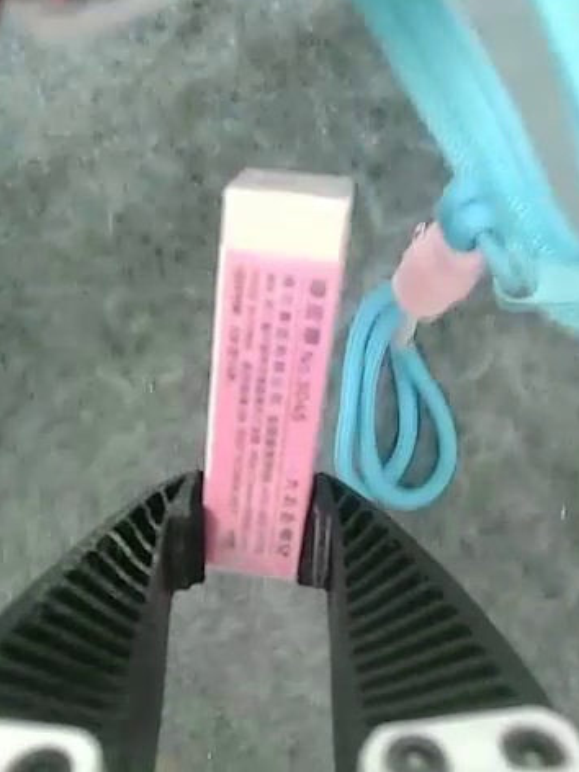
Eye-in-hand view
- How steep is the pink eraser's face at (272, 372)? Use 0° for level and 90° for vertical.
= 25°
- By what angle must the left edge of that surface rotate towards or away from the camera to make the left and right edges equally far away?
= turn it towards the camera by 7°
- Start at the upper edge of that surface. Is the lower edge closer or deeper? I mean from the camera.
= deeper
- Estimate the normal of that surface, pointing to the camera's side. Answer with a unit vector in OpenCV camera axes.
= x=-0.09, y=0.45, z=-0.89
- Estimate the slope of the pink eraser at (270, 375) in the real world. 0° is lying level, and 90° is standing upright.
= 24°
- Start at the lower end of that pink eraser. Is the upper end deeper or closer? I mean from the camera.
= closer
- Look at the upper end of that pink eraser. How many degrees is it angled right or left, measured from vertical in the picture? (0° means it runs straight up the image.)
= right by 5°
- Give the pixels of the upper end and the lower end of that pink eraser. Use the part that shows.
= (289, 172) and (252, 577)
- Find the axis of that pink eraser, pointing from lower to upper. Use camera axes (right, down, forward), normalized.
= x=0.09, y=-0.89, z=-0.45
